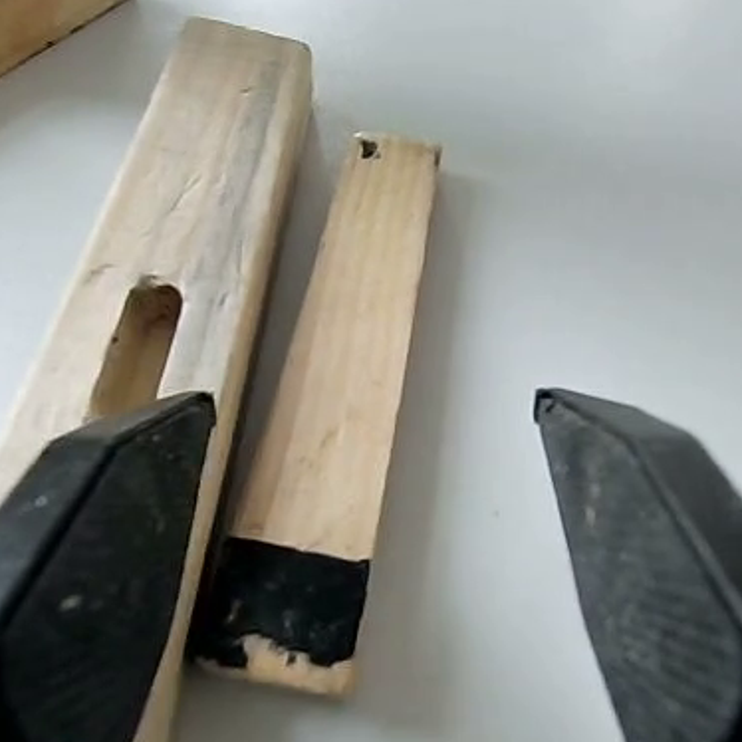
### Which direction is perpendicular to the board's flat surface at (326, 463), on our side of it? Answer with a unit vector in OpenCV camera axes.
[0.03, -0.53, -0.85]

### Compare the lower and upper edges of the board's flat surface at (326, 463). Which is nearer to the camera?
The lower edge.

